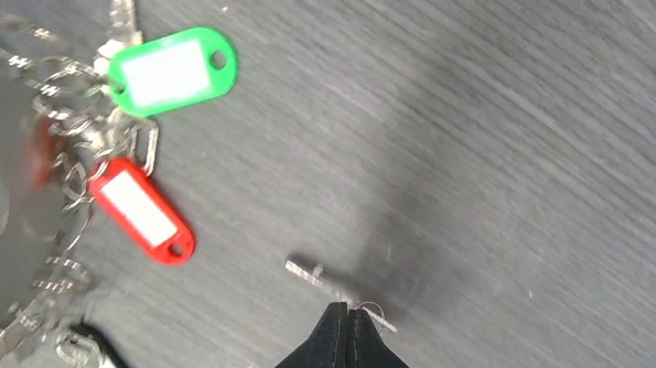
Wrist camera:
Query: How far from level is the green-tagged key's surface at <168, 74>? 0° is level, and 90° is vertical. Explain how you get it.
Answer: Normal (right, down, forward): x=-0.23, y=0.22, z=-0.95
Up: x=-0.23, y=0.23, z=-0.95
Result: 1 deg
